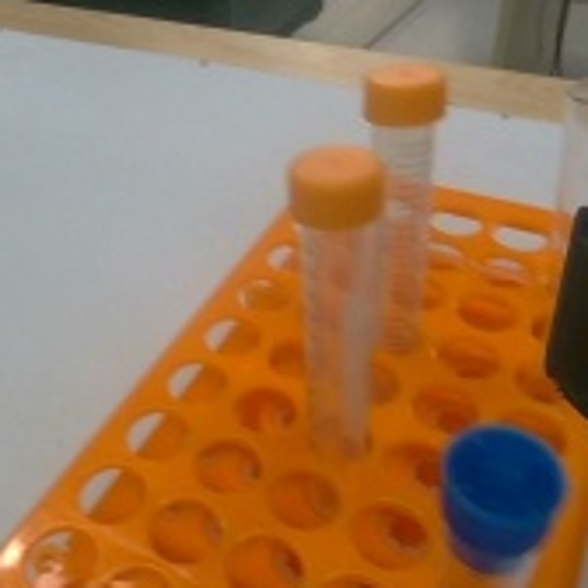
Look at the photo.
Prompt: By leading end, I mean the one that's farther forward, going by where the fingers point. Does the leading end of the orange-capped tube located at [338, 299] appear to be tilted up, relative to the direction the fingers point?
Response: No.

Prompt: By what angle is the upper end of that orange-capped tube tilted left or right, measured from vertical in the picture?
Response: 0 degrees.

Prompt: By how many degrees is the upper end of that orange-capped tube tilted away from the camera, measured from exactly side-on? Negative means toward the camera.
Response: -39

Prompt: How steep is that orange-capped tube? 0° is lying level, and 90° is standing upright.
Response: 85 degrees.

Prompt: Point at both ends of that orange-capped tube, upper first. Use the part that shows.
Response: [338, 145] and [339, 456]

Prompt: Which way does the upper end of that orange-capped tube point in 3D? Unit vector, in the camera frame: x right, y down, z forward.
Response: (-0.03, -0.80, -0.60)

